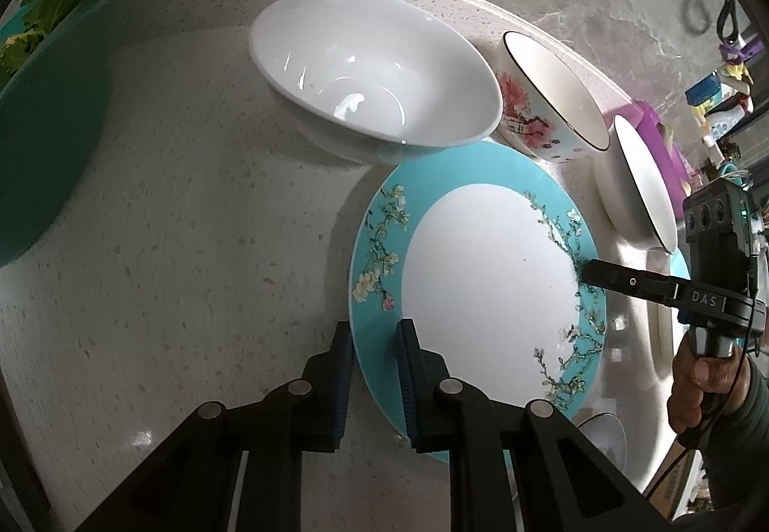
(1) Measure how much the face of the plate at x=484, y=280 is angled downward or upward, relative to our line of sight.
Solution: 16° up
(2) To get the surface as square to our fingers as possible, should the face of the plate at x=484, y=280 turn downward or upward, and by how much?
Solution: turn it 33° down
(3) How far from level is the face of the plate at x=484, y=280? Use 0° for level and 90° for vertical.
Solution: 1°
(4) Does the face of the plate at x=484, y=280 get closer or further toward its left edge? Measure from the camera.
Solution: closer
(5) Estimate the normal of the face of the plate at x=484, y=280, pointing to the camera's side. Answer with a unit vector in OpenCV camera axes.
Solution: (0.33, -0.26, -0.91)
